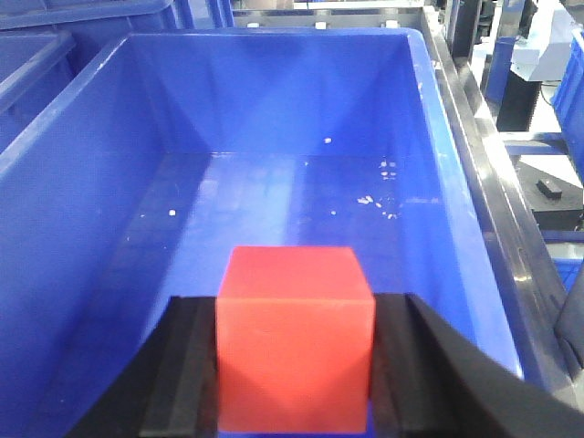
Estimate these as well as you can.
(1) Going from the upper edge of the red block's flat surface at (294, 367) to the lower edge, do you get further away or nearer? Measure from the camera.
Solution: further away
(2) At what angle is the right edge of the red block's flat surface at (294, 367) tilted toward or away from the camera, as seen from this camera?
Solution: 2 degrees away
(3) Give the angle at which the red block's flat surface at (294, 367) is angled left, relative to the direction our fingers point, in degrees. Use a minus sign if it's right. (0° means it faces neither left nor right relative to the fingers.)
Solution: -1
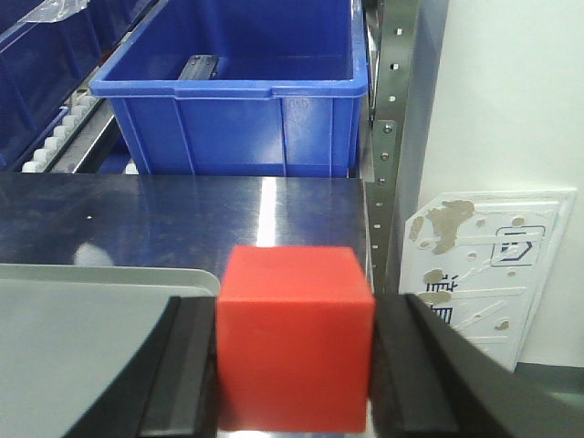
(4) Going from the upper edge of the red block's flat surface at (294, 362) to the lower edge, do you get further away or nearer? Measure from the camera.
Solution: further away
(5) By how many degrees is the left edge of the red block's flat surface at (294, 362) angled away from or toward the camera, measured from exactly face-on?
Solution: 5 degrees toward
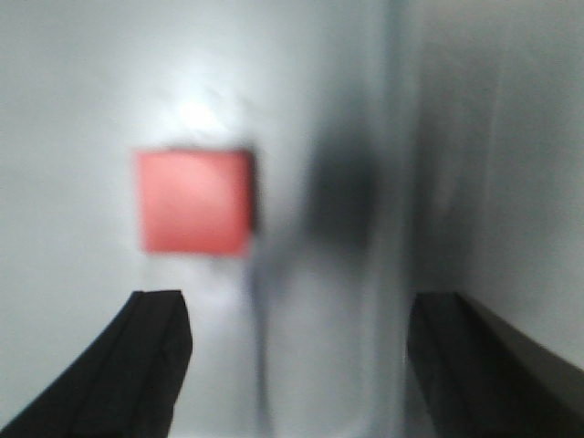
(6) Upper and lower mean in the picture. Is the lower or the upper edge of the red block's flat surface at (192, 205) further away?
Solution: lower
